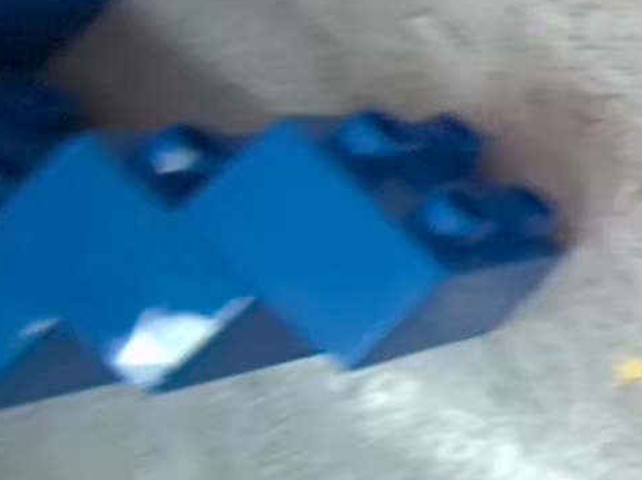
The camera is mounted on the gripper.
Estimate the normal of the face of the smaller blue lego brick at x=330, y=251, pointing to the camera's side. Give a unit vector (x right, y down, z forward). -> [-0.59, 0.04, -0.80]
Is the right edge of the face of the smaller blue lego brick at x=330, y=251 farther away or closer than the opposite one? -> closer
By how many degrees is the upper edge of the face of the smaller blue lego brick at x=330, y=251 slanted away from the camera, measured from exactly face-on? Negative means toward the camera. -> -3
